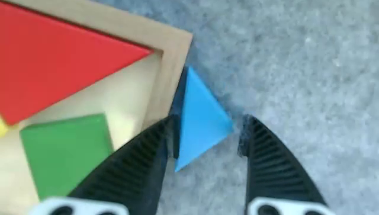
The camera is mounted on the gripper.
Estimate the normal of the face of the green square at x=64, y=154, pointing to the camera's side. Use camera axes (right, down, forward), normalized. (0.05, 0.28, -0.96)
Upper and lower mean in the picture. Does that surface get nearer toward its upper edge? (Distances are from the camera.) yep
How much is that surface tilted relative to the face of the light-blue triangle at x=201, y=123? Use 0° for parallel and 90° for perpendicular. 4 degrees
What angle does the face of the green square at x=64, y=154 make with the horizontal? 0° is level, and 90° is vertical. 2 degrees
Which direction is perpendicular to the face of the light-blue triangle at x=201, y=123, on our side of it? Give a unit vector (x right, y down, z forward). (0.00, 0.24, -0.97)
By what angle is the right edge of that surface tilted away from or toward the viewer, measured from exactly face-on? away by 3 degrees
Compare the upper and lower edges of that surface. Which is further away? lower
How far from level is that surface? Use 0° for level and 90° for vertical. 3 degrees
